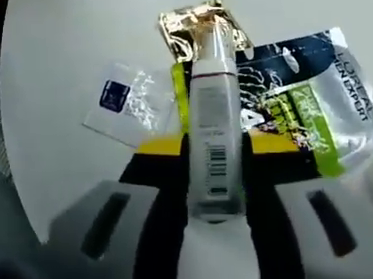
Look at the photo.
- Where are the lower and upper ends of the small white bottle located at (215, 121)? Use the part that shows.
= (216, 221) and (214, 18)
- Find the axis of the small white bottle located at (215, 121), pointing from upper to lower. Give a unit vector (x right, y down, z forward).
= [-0.05, 0.97, -0.22]
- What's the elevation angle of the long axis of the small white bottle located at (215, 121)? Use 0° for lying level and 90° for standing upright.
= 3 degrees.
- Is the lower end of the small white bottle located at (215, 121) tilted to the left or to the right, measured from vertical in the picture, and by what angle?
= 0 degrees.
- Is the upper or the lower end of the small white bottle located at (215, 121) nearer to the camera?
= Lower.
